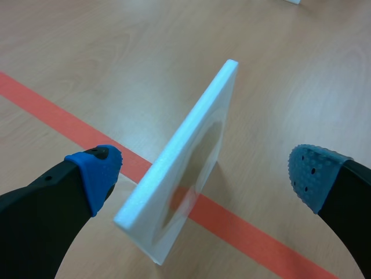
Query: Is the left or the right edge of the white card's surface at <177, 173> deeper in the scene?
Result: right
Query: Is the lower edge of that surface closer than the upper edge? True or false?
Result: false
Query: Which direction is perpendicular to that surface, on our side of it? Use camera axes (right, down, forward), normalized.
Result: x=0.88, y=0.38, z=-0.29
